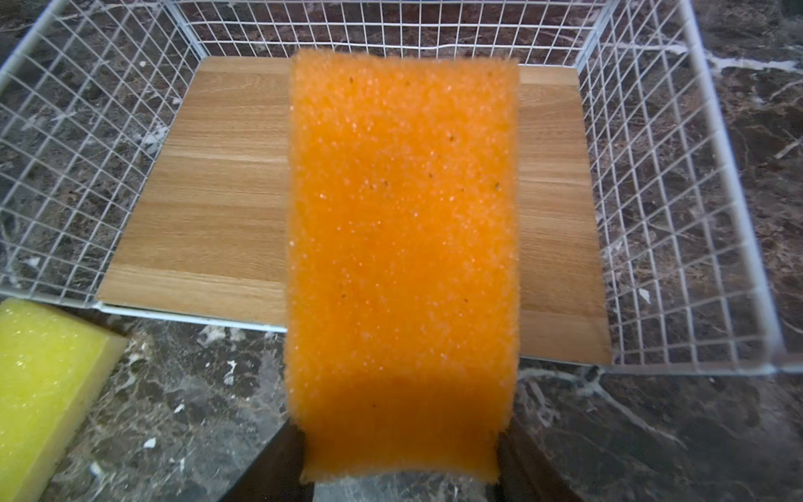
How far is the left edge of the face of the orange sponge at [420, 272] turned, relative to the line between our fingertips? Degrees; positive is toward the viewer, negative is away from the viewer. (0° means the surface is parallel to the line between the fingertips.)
-2

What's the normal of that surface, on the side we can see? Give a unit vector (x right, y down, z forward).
[-0.02, -0.08, -1.00]

